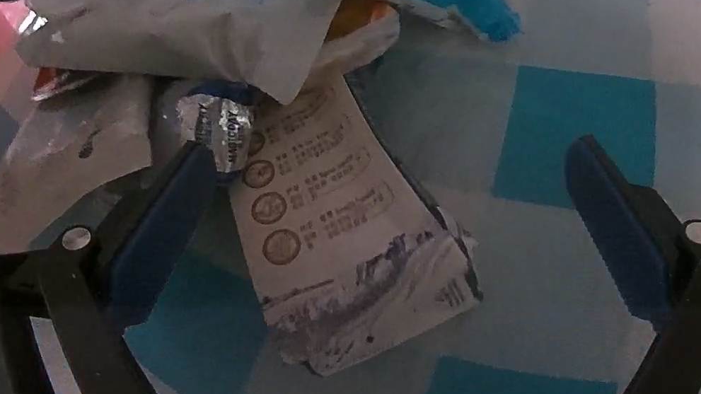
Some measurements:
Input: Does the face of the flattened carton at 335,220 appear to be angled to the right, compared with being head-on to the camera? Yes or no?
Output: no
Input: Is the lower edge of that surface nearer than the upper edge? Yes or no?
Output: yes
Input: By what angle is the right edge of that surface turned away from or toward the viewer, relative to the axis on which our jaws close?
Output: toward by 16 degrees
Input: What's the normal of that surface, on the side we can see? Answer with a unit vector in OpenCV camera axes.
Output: [-0.35, -0.37, -0.86]
